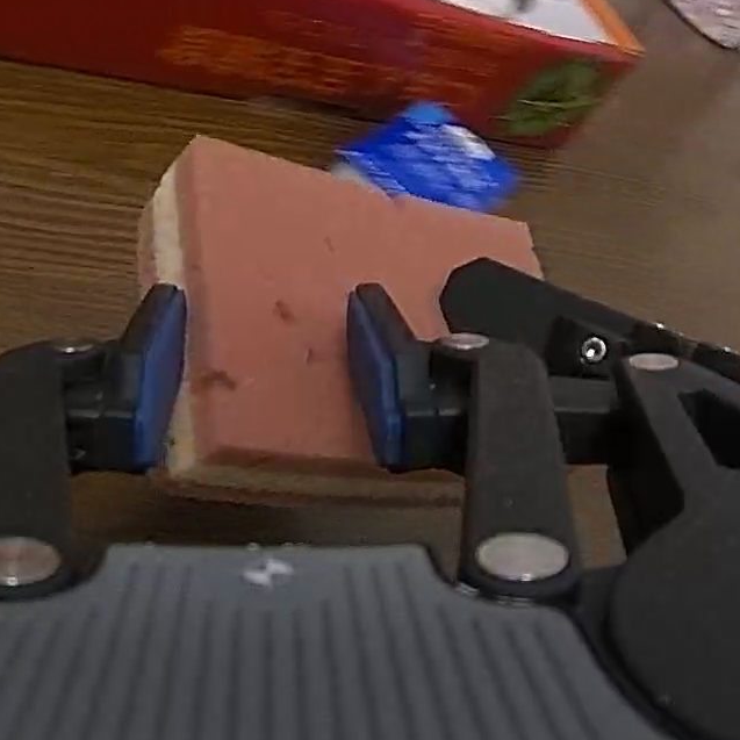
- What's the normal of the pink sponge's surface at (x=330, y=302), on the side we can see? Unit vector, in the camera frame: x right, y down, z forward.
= x=0.51, y=-0.43, z=-0.74
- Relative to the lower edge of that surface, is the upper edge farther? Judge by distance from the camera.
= yes
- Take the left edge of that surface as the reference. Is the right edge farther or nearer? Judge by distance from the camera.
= farther
